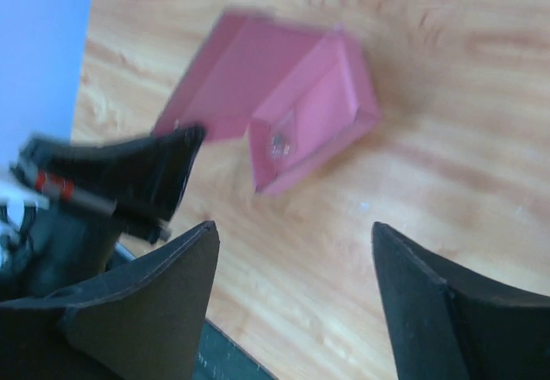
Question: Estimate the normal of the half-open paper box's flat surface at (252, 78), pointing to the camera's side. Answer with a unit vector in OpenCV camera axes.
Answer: x=0.36, y=0.89, z=-0.27

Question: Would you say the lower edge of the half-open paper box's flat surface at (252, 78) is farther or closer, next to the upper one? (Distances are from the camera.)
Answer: Farther.

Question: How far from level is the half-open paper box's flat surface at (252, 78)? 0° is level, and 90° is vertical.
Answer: 87 degrees.

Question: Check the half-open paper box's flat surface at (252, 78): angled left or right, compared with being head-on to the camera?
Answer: Right.

